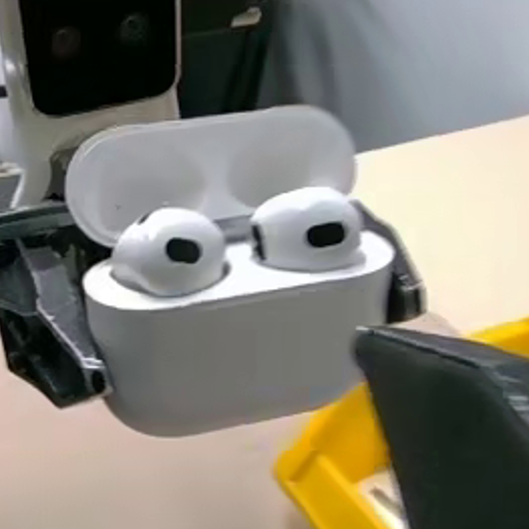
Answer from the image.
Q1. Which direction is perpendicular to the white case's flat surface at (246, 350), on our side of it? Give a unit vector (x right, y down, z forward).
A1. (0.36, 0.39, -0.85)

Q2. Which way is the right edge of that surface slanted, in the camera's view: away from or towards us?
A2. away

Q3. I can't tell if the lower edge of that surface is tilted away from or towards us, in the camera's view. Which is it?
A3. away

